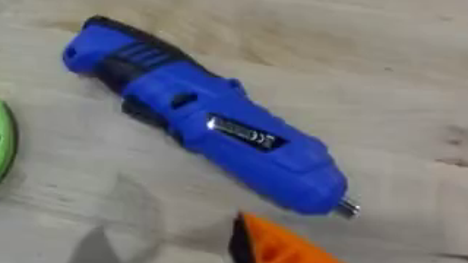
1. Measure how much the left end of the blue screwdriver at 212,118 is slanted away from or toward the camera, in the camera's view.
away by 8°
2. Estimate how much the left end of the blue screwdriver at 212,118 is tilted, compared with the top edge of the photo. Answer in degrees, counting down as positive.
-35
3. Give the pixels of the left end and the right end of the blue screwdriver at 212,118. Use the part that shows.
79,26 and 354,217
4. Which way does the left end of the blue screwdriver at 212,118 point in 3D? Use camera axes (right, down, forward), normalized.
(-0.81, -0.58, 0.09)
